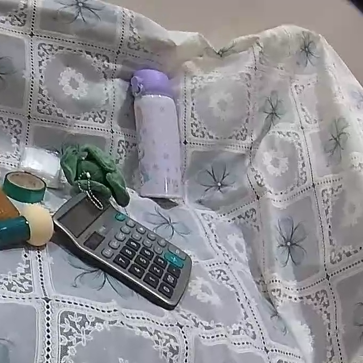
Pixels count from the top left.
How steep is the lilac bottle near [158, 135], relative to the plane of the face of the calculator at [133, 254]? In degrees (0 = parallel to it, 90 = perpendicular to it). 53°
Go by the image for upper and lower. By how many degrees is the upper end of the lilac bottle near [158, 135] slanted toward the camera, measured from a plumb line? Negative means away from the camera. -27
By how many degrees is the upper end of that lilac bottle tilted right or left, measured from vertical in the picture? 6° left
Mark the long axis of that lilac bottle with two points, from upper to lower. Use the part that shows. [149, 69] and [164, 201]
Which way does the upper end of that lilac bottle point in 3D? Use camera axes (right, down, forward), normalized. (-0.01, -1.00, 0.06)
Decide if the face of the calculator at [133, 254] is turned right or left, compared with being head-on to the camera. right
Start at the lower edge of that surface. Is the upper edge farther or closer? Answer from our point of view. farther
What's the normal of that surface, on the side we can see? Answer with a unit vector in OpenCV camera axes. (0.48, -0.83, -0.30)
